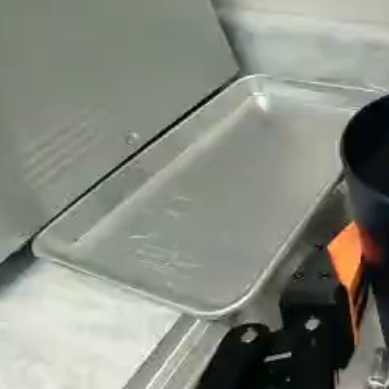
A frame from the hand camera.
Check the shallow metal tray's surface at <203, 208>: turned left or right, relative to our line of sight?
Left
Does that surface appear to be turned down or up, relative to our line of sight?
Up
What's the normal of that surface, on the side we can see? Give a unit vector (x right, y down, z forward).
x=-0.38, y=-0.70, z=-0.60
